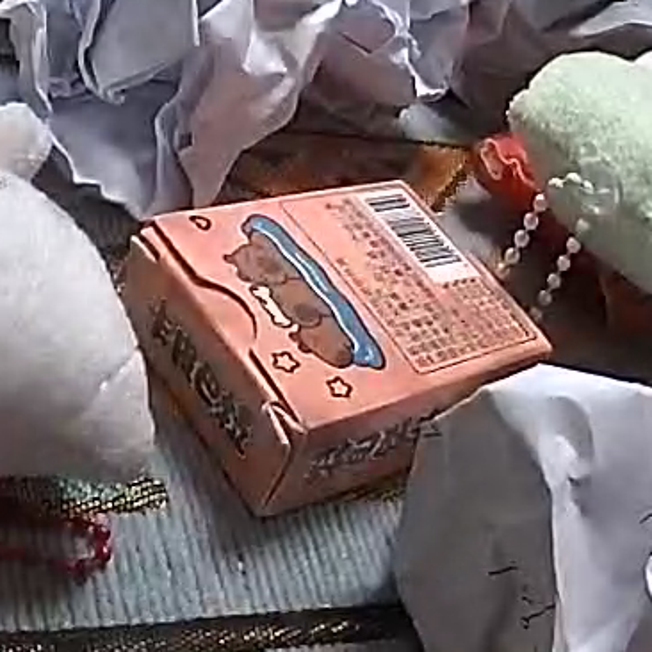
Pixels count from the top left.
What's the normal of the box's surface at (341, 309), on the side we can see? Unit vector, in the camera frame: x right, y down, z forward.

x=0.36, y=-0.68, z=-0.64

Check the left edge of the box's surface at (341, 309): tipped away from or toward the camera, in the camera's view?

Toward

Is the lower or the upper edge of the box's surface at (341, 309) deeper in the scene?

Upper

